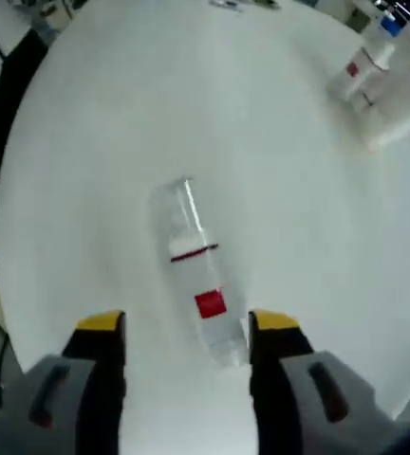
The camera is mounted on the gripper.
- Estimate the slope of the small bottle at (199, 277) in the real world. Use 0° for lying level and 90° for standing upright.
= 0°
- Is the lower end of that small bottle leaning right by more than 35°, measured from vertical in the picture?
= No
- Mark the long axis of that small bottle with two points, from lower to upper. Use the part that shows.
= (234, 367) and (165, 185)
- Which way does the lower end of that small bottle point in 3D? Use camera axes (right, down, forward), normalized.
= x=0.36, y=0.93, z=-0.03
